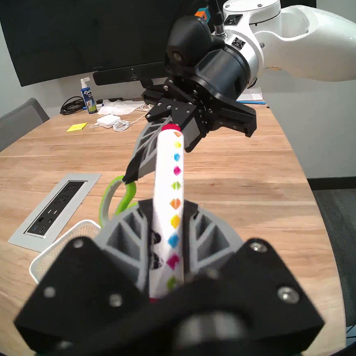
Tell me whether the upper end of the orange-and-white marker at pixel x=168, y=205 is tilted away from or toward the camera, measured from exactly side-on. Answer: away from the camera
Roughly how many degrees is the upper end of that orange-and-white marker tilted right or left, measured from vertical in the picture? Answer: right by 2°
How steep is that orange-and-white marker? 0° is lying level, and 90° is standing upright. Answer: 27°
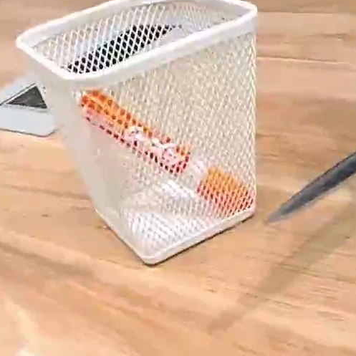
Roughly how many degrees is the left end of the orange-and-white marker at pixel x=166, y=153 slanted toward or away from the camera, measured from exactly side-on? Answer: toward the camera by 40°
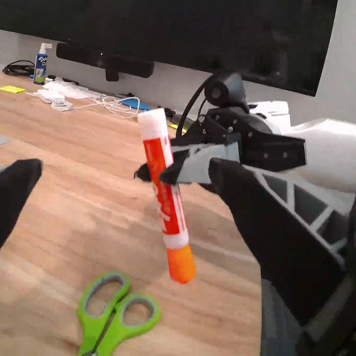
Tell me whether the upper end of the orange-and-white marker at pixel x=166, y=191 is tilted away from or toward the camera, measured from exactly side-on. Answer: toward the camera
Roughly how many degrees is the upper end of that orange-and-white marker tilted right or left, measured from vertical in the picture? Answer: left by 12°
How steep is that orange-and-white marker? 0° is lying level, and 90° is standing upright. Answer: 63°
